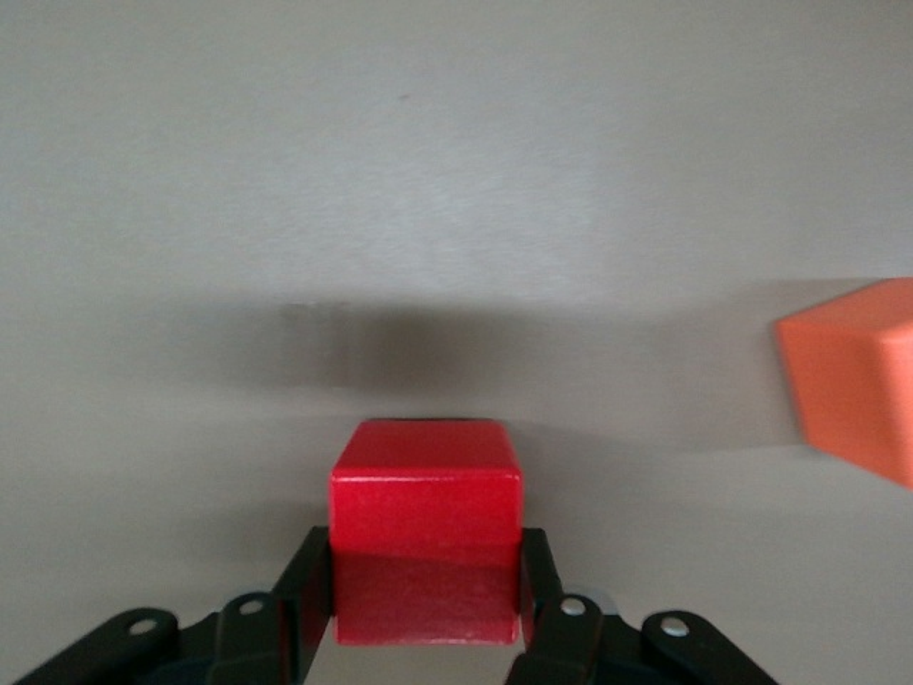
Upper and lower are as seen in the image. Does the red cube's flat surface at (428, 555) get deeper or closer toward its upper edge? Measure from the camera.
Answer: Closer
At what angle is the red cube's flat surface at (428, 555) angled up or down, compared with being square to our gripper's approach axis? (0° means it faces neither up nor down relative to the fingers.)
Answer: 2 degrees down
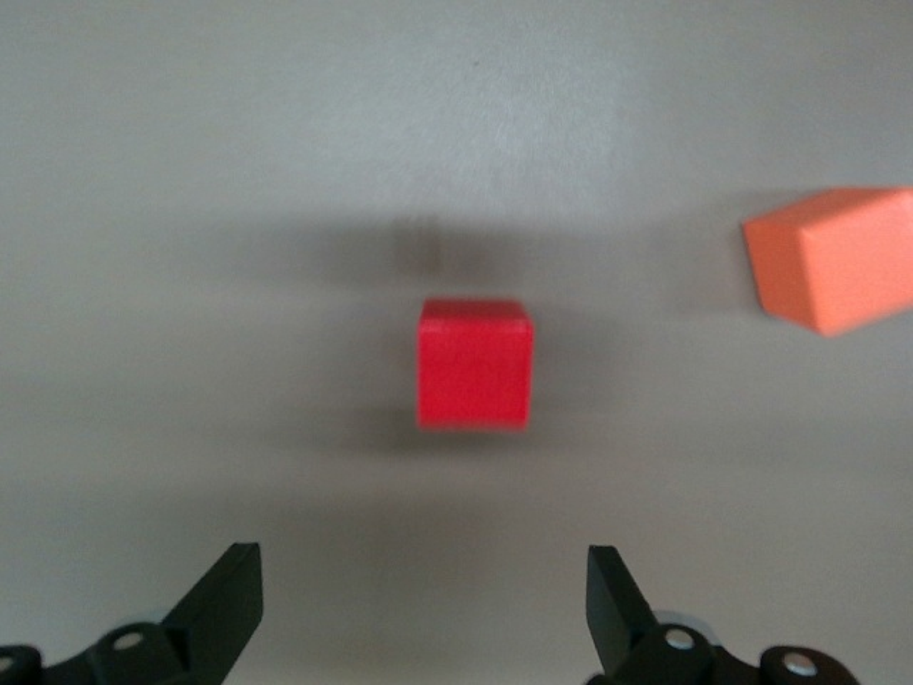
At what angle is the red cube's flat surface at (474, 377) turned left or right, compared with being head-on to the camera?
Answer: 2 degrees right
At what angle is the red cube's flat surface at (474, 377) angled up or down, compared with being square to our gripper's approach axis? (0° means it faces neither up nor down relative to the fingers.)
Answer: 14 degrees down
